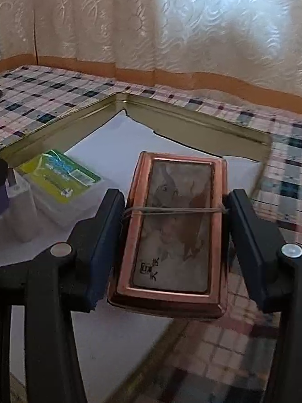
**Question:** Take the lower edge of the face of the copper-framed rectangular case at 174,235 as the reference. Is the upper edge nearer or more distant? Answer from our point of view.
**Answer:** More distant

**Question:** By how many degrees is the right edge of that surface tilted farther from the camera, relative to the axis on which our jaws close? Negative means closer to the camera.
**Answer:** 1

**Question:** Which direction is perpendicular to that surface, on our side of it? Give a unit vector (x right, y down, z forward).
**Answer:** x=-0.04, y=-0.53, z=-0.85

